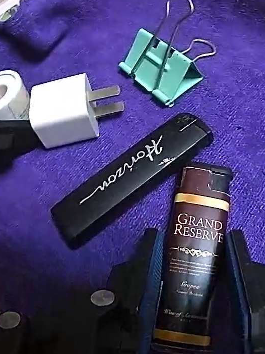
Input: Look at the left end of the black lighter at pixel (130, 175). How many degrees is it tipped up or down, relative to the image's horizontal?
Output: 38° down
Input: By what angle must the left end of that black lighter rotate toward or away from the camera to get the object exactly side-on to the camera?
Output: turn it 7° away from the camera
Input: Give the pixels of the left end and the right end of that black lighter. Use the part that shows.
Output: (58, 232) and (203, 119)
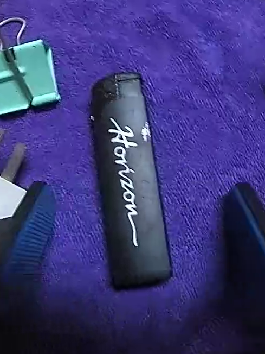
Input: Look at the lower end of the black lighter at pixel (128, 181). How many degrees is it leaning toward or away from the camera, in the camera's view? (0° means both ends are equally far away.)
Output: 11° toward
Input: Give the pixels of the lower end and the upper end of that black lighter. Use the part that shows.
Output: (145, 287) and (113, 74)
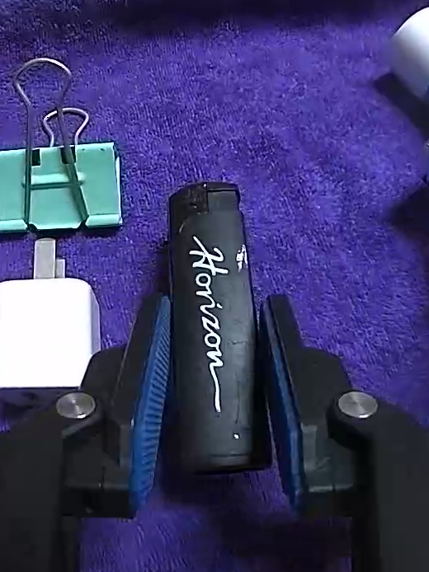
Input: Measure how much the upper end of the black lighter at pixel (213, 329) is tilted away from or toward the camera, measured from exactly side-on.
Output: 18° away
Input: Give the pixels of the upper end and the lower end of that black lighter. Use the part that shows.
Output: (206, 182) and (221, 474)
